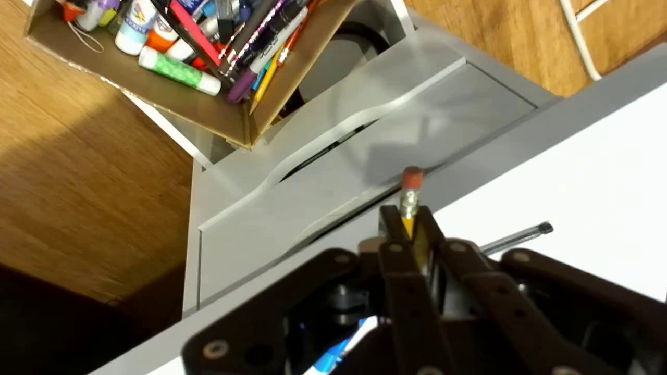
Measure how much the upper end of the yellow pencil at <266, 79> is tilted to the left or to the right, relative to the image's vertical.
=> 25 deg to the right
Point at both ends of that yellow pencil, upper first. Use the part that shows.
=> <283, 44> and <250, 113>
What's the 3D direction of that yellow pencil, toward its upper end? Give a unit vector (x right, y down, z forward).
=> (0.48, -0.83, -0.27)
